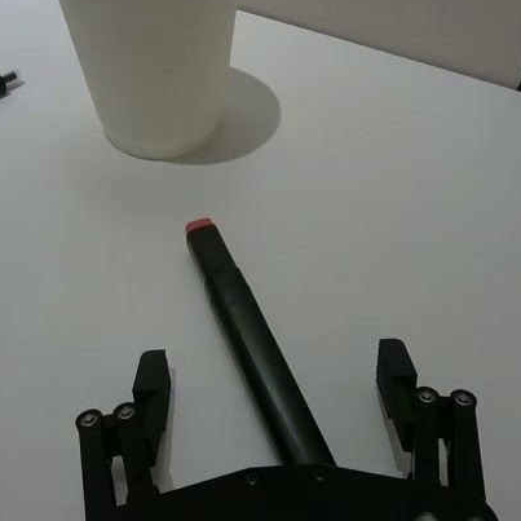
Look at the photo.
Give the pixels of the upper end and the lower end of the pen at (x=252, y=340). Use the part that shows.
(x=198, y=219) and (x=314, y=475)
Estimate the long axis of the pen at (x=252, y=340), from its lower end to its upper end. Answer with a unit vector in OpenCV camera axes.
(-0.39, -0.76, 0.52)
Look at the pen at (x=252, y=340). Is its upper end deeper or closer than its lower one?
deeper
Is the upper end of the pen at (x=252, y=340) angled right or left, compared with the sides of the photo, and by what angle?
left by 24°
